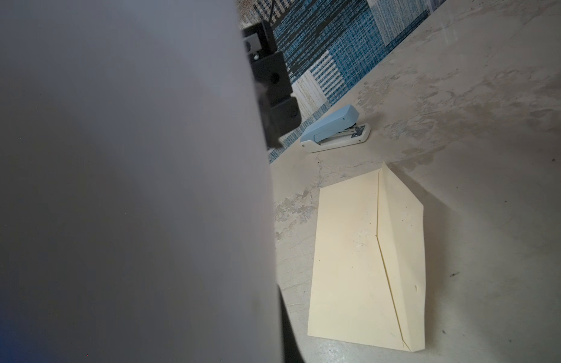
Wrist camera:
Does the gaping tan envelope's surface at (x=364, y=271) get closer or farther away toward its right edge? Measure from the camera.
closer
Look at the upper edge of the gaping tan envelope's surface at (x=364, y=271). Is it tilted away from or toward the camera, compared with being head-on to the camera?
away from the camera
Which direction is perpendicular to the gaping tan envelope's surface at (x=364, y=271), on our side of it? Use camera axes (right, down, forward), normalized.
(-0.62, -0.61, -0.48)
